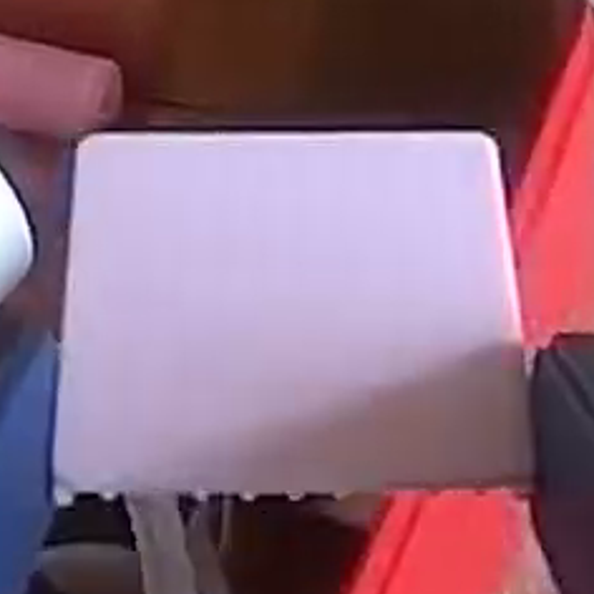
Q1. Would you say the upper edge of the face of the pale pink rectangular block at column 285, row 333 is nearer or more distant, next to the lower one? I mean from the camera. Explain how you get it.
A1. Normal (right, down, forward): (-0.01, -0.67, -0.75)
Result: more distant

